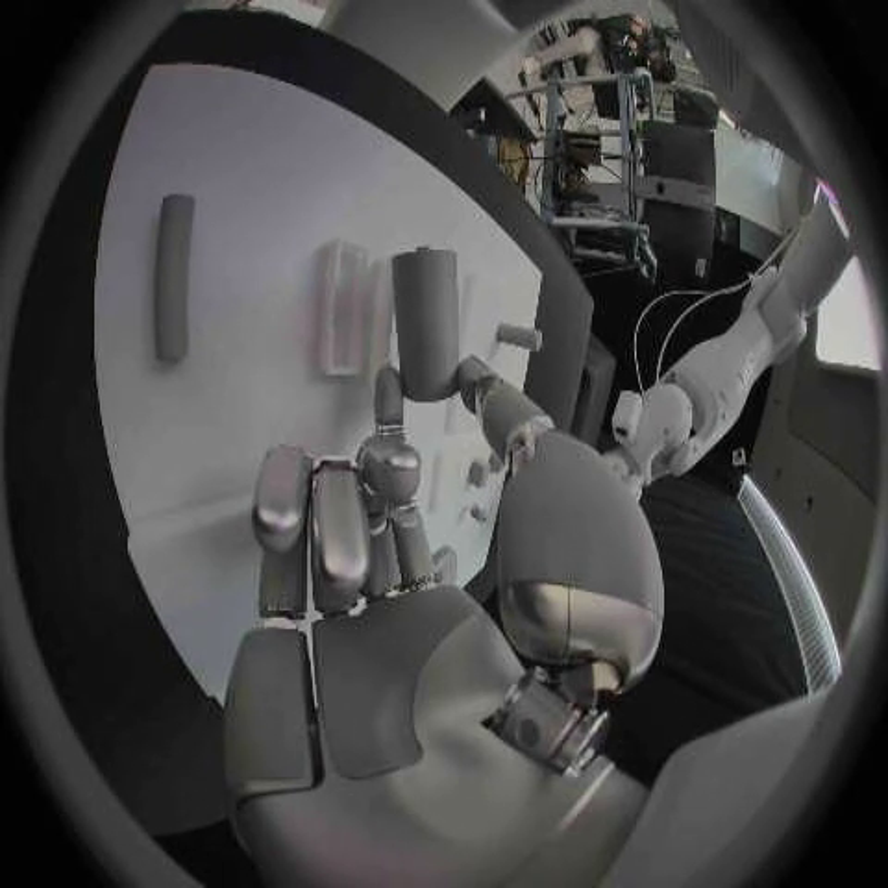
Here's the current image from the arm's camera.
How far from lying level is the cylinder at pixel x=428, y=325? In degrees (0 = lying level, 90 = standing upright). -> 1°.
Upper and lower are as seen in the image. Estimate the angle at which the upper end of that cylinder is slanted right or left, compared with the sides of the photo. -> 2° left.
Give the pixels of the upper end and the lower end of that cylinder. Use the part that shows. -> x=425, y=248 and x=430, y=400
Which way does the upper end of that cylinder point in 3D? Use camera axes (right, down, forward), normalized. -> x=-0.02, y=-0.87, z=-0.49
